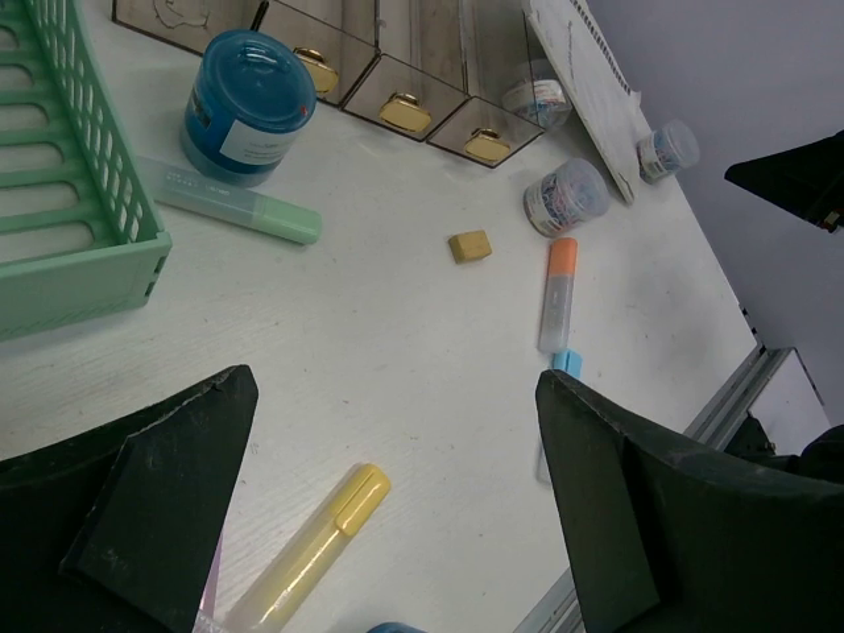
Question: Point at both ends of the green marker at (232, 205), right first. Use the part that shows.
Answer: (320, 232) and (133, 175)

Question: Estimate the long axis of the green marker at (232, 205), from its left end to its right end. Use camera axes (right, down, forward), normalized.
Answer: x=0.86, y=0.22, z=0.45

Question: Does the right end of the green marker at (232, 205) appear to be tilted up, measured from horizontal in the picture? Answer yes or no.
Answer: no

